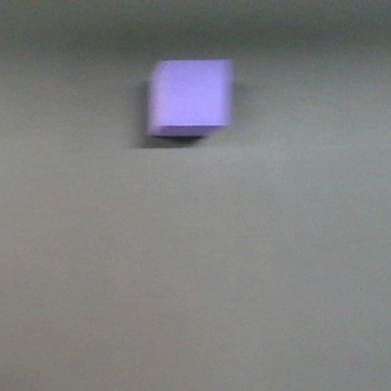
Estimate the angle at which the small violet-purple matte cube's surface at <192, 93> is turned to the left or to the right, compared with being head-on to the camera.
right by 11°

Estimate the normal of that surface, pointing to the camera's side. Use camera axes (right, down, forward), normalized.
(0.19, -0.04, -0.98)

